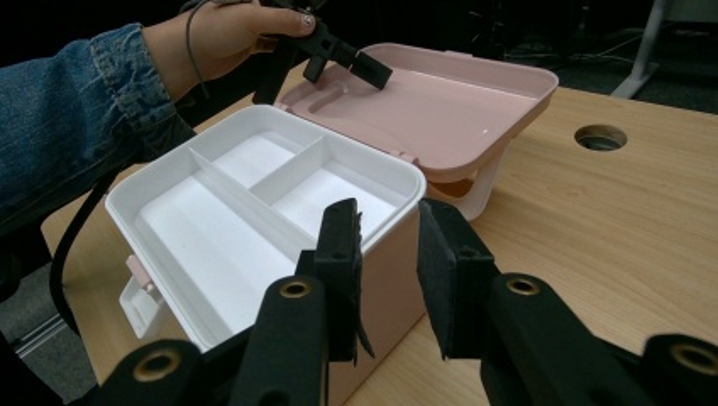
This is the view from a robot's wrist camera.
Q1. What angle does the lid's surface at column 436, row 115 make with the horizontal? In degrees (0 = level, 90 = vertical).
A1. 3°

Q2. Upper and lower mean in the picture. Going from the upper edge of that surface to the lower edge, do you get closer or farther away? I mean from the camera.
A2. closer

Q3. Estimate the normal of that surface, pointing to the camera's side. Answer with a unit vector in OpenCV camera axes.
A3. x=-0.16, y=-0.71, z=-0.69

